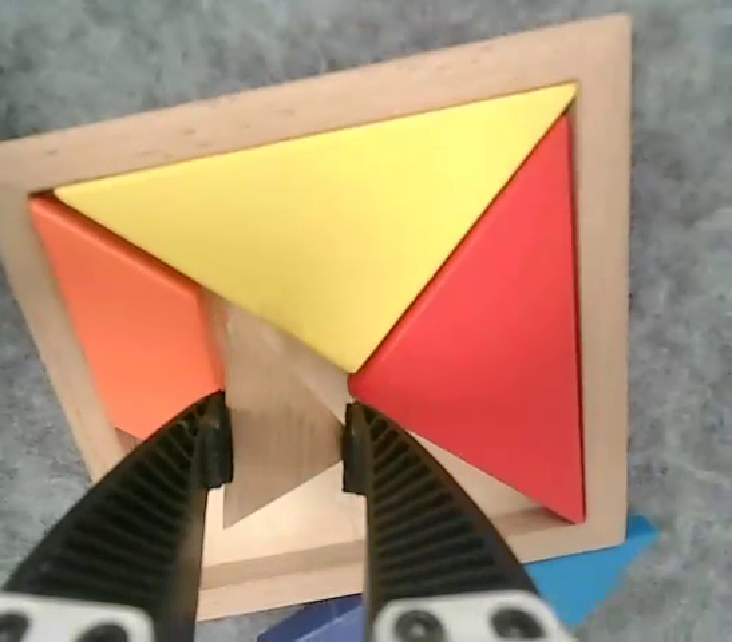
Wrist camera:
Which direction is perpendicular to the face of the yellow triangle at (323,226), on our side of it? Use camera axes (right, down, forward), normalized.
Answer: x=0.13, y=0.38, z=-0.92
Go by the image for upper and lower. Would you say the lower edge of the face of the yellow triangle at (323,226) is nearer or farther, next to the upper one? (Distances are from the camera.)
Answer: Farther
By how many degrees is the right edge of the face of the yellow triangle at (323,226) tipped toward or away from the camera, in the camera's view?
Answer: 4° away
